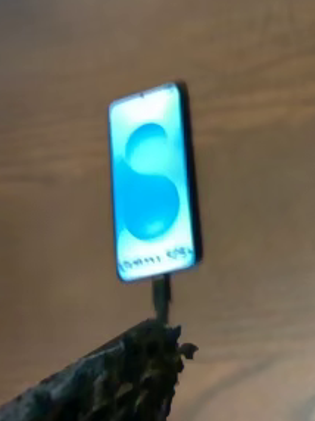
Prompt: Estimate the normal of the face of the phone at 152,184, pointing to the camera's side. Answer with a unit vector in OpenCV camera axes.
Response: [-0.62, -0.11, -0.77]

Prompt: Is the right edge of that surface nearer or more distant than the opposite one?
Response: nearer

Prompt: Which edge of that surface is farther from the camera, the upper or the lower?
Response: upper

